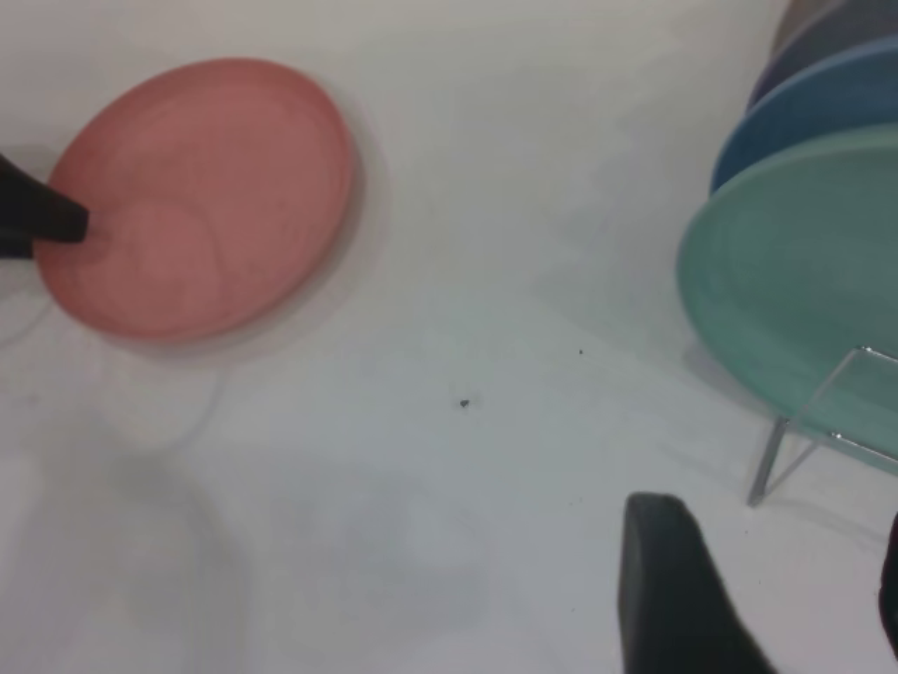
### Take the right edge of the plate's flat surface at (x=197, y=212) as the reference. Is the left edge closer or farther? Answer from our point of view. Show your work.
Normal (right, down, forward): [-0.18, -0.42, -0.89]
Result: farther

